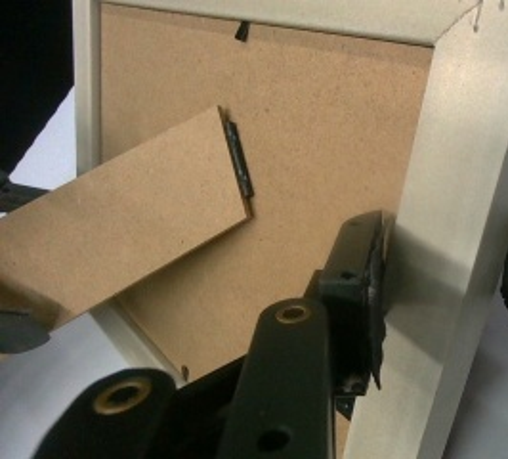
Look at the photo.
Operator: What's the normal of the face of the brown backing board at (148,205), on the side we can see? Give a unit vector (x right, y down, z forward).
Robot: [-0.45, 0.03, -0.89]
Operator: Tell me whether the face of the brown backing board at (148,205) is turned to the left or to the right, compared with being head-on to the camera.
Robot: Left.
